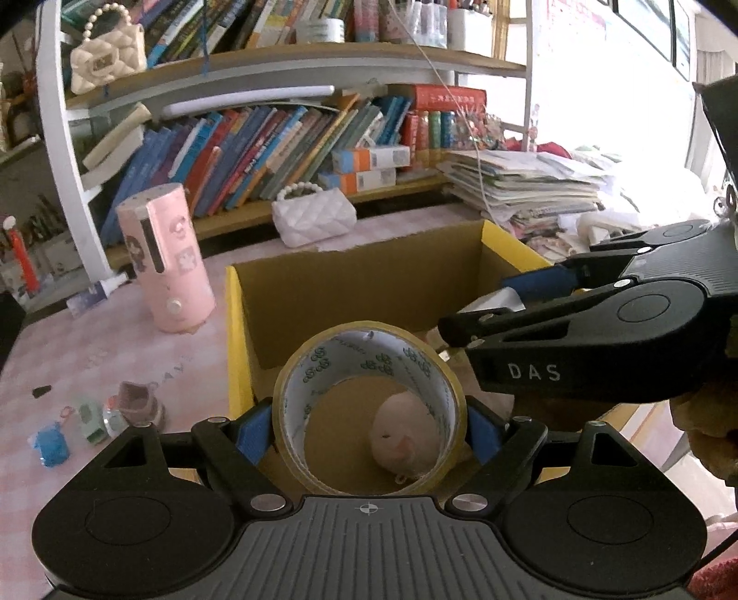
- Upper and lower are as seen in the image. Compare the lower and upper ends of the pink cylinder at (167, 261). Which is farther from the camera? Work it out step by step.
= Ends: lower (193, 331); upper (147, 189)
Axis, upper to lower (right, down, forward): (0.02, 0.82, 0.57)
Result: lower
